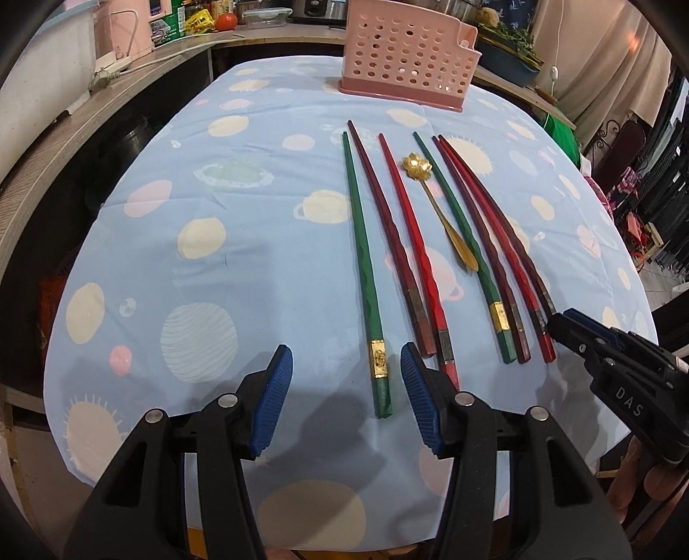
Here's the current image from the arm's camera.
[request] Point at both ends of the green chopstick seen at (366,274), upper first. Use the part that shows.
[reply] (344,132) and (383,417)
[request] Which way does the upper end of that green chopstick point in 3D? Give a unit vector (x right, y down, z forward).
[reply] [-0.08, -0.88, 0.48]
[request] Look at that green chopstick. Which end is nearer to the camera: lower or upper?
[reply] The lower end
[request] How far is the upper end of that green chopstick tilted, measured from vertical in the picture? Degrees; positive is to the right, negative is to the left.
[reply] -8
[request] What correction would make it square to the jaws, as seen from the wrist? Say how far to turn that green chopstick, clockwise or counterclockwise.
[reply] Turn it clockwise by 6°
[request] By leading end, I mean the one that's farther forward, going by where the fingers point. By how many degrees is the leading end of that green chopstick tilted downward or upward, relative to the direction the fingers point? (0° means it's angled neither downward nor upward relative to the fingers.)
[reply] Upward by 46°
